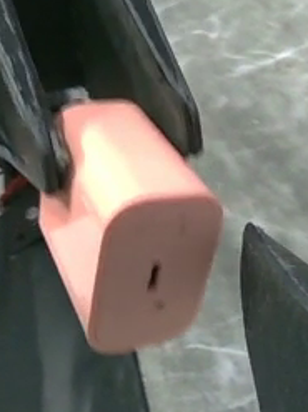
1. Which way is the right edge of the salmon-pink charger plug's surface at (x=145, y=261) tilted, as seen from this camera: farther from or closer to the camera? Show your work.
Normal (right, down, forward): [0.36, 0.56, -0.75]
Result: farther
